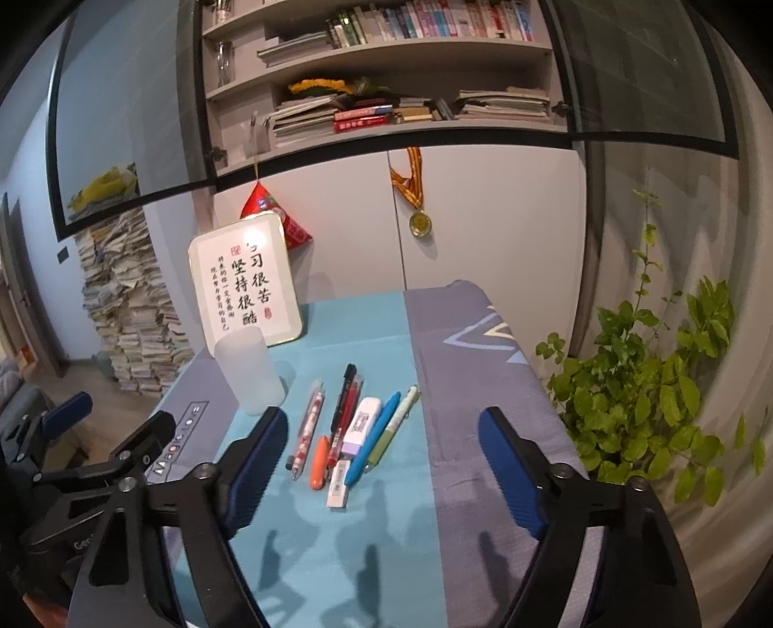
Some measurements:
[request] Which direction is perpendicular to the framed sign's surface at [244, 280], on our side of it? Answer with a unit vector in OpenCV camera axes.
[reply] [0.18, 0.00, -0.98]
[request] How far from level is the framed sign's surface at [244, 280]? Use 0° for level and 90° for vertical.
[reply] 65 degrees
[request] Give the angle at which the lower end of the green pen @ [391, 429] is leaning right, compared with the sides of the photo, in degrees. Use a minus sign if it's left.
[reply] -31
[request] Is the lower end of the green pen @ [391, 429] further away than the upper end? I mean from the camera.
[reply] no
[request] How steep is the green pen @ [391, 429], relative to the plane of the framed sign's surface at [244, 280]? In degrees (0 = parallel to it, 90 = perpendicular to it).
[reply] 43 degrees
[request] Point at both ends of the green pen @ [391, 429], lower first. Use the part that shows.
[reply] [365, 472] and [417, 386]
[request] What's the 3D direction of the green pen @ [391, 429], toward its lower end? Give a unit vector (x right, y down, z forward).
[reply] [-0.43, 0.47, -0.77]
